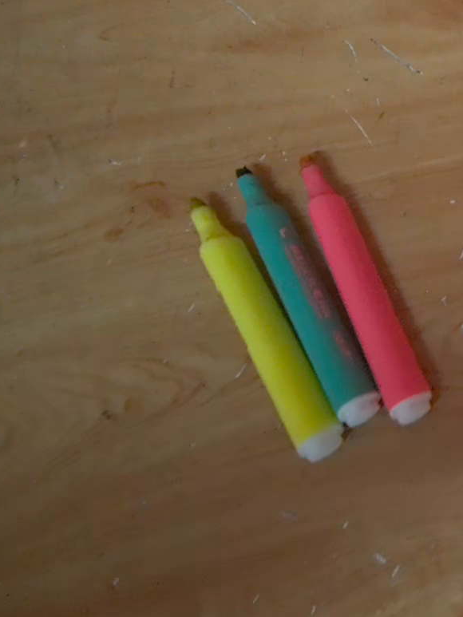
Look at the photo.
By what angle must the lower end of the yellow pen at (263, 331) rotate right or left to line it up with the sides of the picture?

turn it 27 degrees left

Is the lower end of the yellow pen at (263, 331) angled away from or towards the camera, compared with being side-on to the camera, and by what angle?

30 degrees towards

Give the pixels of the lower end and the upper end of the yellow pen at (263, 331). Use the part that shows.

(327, 456) and (196, 198)

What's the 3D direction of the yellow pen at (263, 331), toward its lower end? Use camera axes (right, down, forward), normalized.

[0.35, 0.78, -0.52]

